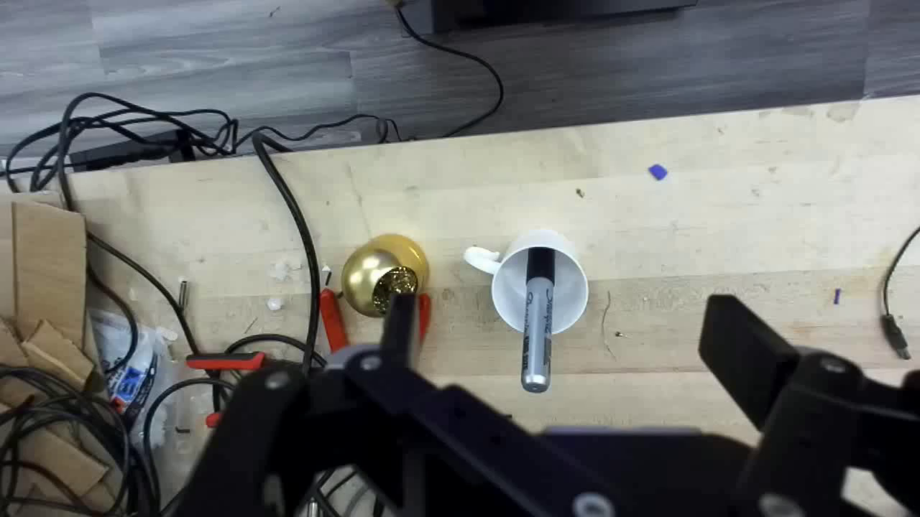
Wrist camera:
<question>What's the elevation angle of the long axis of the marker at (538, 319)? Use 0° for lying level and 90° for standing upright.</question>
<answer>52°</answer>
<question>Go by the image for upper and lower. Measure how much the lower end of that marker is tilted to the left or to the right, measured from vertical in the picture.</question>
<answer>left by 3°</answer>
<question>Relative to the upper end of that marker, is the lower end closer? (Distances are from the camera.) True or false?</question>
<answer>true</answer>
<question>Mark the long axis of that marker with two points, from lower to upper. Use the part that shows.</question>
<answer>(535, 392) and (542, 247)</answer>
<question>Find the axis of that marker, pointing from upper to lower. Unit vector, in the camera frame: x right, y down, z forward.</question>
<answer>(-0.13, 0.79, -0.60)</answer>
